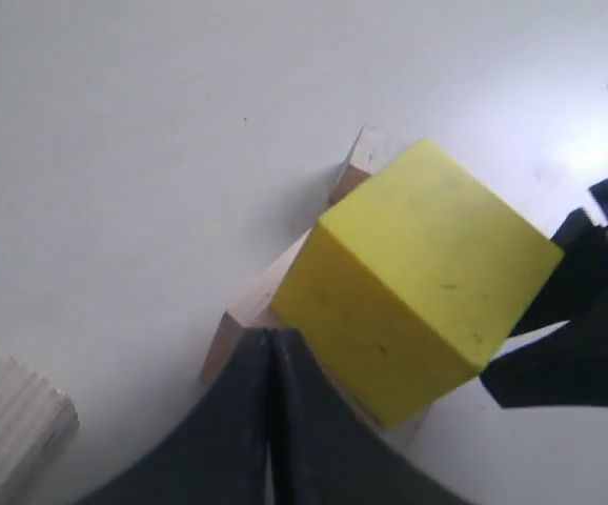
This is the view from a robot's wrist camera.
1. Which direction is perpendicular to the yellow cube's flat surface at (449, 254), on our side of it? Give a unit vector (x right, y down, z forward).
x=0.28, y=-0.50, z=-0.82
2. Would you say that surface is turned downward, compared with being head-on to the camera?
No.
